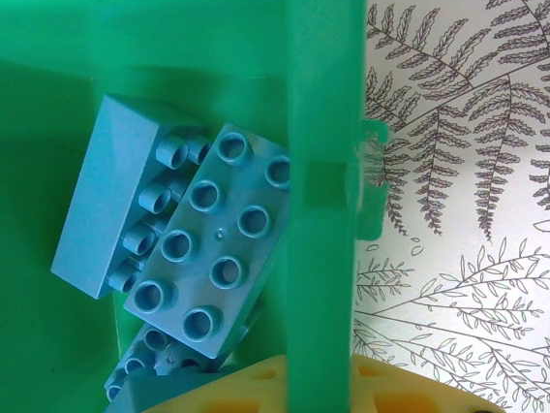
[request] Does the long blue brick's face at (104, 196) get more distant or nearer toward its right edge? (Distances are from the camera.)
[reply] Nearer
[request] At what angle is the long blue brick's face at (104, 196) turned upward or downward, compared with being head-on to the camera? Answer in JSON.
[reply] {"direction": "down", "degrees": 9}
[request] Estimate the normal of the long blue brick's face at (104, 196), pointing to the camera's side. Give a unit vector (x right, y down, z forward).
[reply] x=-0.23, y=0.14, z=-0.96
